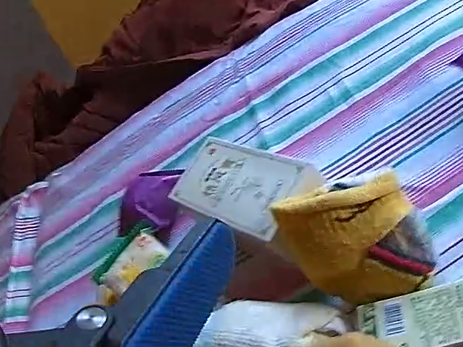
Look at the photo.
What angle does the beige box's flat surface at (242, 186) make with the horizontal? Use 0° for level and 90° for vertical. 1°.
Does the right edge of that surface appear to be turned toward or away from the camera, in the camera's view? Toward the camera.
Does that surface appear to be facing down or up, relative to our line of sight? Up.
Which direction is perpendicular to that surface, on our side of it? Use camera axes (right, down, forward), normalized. (-0.56, -0.53, -0.63)
